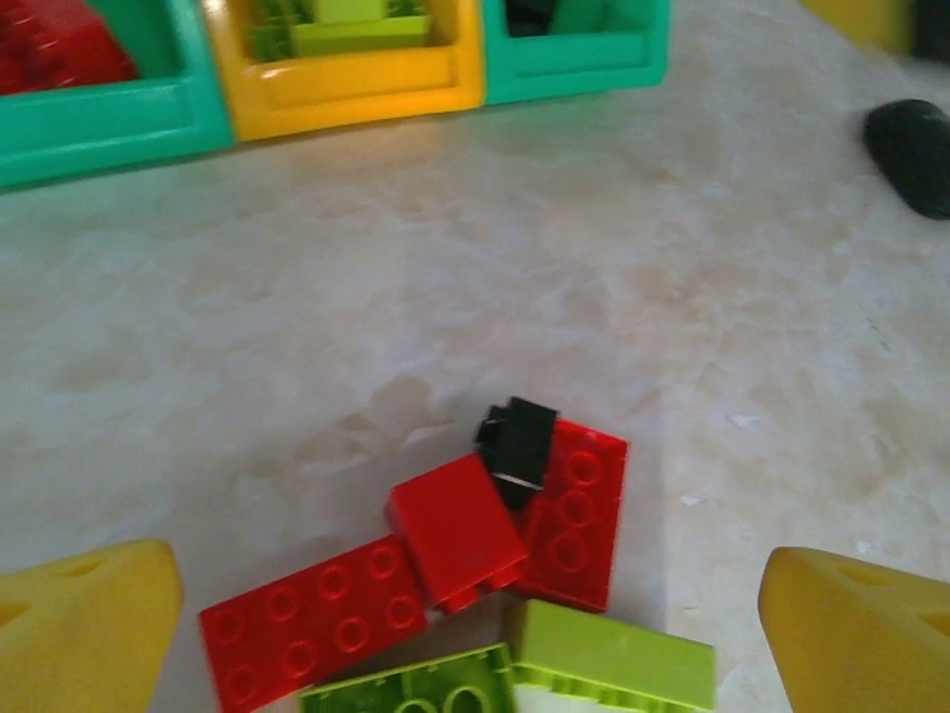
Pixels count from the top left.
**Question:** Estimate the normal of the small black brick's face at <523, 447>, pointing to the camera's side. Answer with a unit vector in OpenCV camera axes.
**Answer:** (0.22, -0.47, -0.86)

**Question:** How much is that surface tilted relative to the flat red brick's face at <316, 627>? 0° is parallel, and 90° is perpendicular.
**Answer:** 1 degree

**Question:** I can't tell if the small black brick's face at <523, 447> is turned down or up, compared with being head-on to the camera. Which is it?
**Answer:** up

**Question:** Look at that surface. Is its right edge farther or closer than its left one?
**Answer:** farther

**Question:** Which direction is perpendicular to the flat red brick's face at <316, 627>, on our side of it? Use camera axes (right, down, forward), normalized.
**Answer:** (0.21, -0.49, -0.85)

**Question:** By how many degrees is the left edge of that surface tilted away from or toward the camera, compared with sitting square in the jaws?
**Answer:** 11 degrees toward the camera

